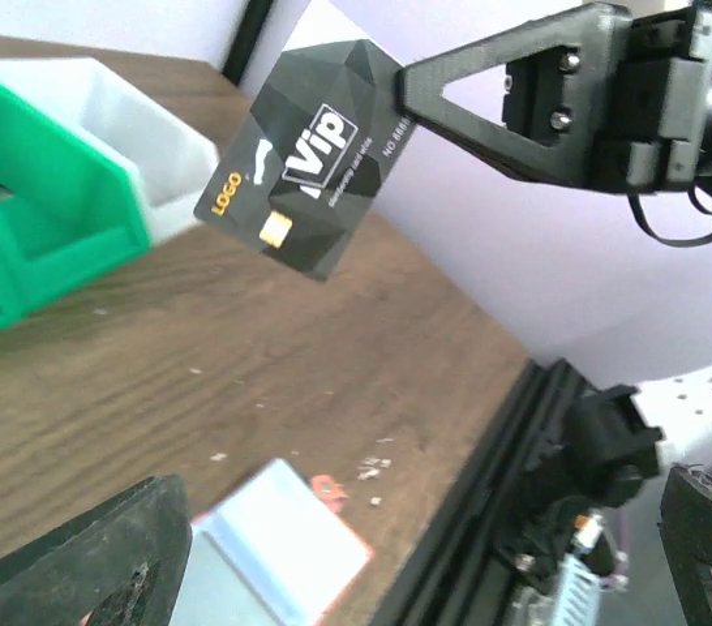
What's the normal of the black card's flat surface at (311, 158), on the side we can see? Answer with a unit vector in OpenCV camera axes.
[0.26, 0.29, -0.92]
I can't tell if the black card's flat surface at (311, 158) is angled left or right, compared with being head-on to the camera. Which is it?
Right
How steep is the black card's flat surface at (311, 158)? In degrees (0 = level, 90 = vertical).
63°
